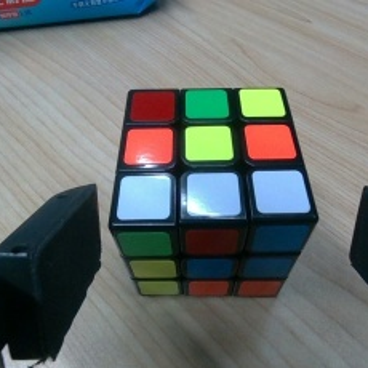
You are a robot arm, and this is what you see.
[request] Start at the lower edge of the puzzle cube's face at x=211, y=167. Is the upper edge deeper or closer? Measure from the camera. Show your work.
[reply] Normal (right, down, forward): [-0.05, -0.55, -0.84]
Result: Deeper
